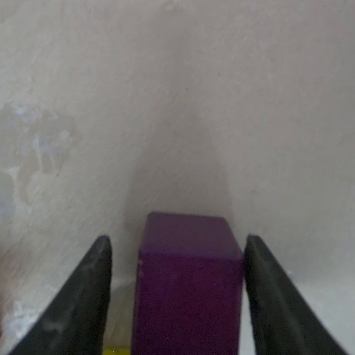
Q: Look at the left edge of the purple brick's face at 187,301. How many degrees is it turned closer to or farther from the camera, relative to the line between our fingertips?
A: 3 degrees closer
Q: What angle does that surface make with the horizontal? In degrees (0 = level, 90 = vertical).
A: 2 degrees
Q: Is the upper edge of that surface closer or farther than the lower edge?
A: closer
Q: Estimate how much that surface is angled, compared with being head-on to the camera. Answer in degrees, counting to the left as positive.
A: -5
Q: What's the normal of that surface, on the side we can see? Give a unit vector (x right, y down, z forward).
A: [0.04, 0.19, -0.98]
